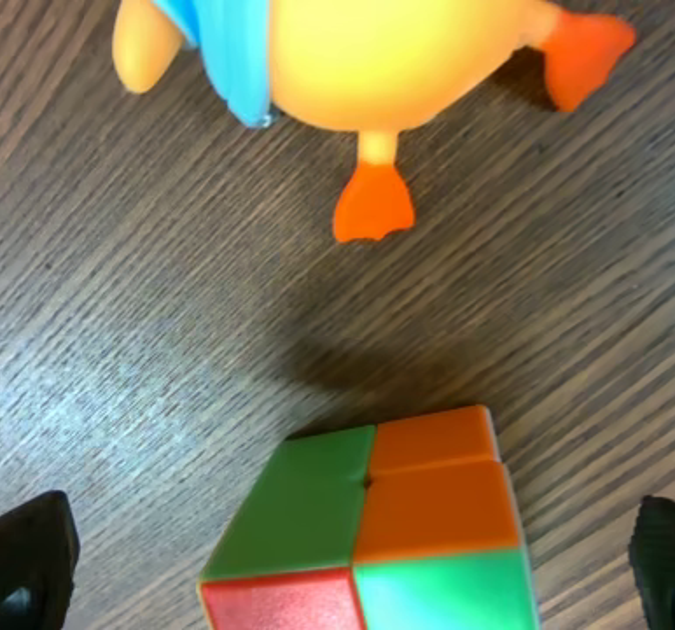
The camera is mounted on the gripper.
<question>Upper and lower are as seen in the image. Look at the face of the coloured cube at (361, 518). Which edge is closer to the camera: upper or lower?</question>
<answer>the lower edge</answer>
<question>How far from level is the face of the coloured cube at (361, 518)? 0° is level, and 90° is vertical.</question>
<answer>88°</answer>
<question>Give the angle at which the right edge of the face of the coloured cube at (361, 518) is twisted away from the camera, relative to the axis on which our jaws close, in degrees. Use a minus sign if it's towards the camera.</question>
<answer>-14</answer>
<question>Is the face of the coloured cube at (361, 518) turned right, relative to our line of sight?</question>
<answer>no</answer>
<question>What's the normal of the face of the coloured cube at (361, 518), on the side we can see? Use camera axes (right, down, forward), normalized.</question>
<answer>[-0.25, -0.94, -0.22]</answer>
